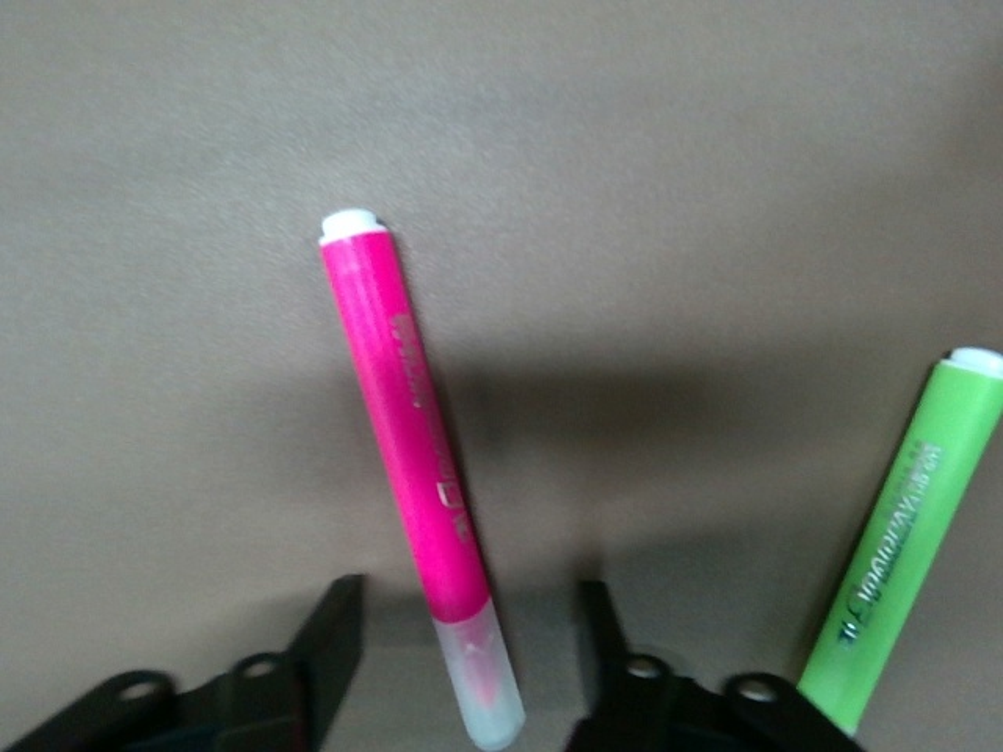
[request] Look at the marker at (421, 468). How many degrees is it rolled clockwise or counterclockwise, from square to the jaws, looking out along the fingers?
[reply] CCW by 13 degrees
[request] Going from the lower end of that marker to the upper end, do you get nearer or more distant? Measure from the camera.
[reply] Nearer
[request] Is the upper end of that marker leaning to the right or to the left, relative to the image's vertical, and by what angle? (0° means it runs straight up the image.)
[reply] Left by 16 degrees
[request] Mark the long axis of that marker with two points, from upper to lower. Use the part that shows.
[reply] (346, 210) and (503, 747)
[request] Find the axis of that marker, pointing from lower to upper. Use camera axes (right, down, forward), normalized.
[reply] [-0.25, -0.96, -0.15]
